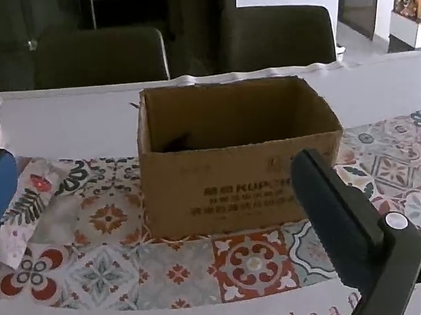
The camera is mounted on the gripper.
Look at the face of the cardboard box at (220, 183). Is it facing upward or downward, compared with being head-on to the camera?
down
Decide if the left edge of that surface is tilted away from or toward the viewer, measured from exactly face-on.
toward
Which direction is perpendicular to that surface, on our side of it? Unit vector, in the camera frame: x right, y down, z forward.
[0.15, 0.65, -0.75]
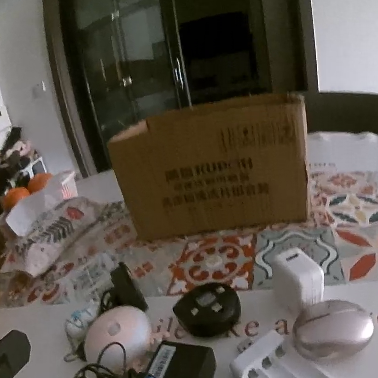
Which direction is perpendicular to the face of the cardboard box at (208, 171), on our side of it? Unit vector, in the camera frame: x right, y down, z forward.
[-0.23, 0.44, -0.87]
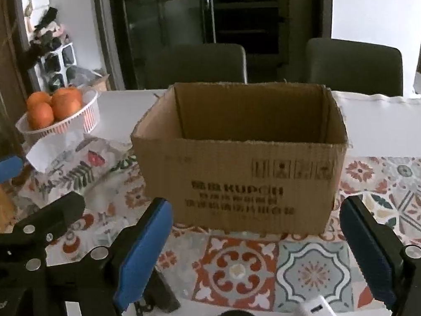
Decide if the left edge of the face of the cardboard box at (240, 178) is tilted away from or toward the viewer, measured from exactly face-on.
away
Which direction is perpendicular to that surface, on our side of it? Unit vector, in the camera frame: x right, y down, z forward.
[-0.25, 0.64, -0.73]
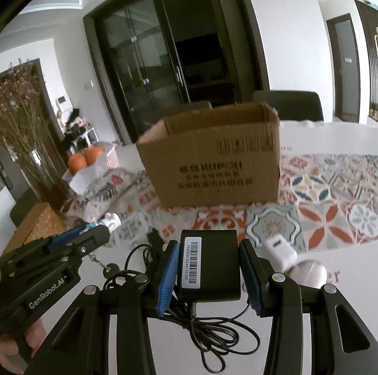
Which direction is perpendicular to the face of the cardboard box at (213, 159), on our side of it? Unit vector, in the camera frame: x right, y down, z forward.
[-0.22, 0.64, -0.74]
